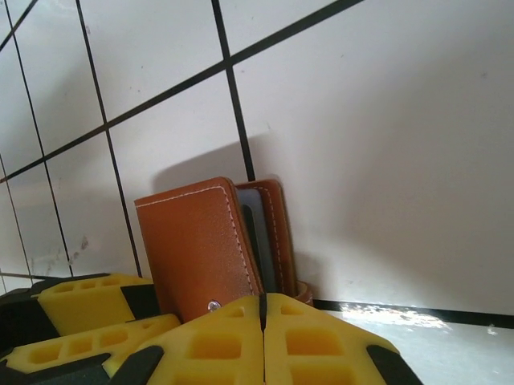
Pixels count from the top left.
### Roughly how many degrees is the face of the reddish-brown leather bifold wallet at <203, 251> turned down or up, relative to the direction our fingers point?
up by 11°

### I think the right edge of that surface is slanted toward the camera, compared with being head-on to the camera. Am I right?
yes

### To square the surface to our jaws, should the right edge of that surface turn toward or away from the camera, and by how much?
turn it away from the camera by 38°

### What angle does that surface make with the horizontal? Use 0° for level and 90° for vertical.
4°

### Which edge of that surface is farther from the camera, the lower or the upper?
lower

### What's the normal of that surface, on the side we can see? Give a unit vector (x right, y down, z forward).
x=-0.61, y=0.22, z=-0.76

